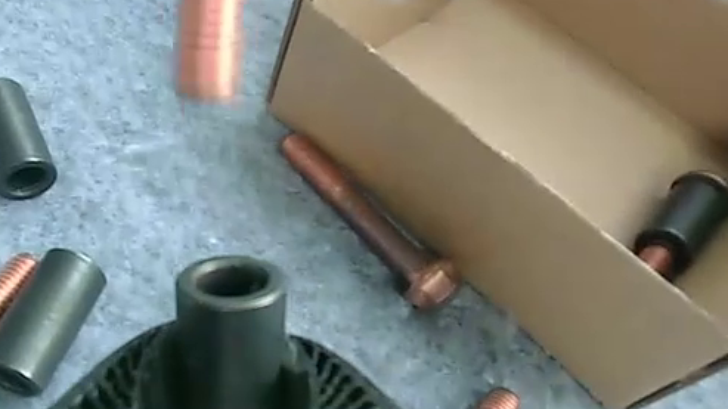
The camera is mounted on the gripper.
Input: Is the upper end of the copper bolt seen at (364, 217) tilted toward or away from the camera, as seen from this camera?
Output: away
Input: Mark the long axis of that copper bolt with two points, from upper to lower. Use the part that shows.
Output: (286, 137) and (446, 300)
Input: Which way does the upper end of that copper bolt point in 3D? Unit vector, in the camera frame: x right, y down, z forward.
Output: x=-0.66, y=-0.67, z=0.34
